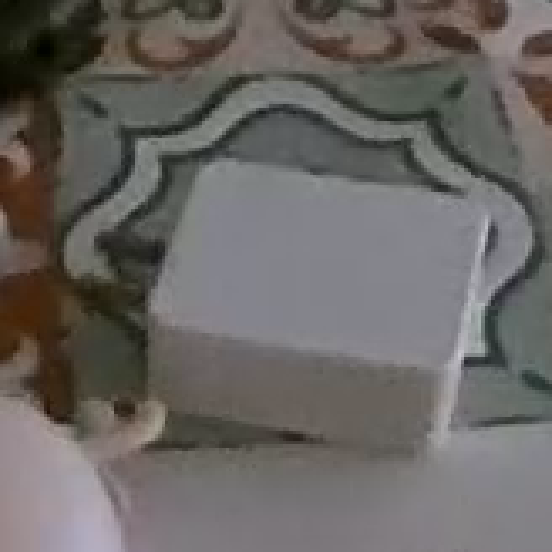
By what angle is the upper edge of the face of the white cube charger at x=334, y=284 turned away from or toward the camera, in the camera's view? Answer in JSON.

{"direction": "away", "degrees": 43}

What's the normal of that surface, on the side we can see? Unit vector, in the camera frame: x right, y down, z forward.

(0.05, -0.68, -0.73)

